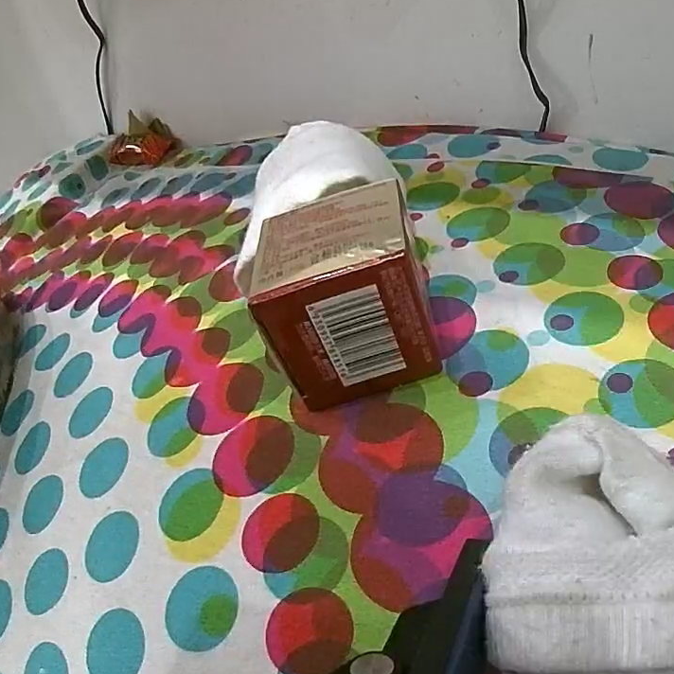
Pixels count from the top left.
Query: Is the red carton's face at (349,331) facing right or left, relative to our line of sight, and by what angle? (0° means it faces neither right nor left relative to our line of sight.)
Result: Right by 2 degrees.
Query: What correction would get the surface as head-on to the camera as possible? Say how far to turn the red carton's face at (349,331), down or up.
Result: Turn it up by 39 degrees.
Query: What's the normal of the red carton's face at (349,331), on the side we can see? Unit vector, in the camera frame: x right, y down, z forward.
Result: x=0.02, y=0.63, z=-0.78
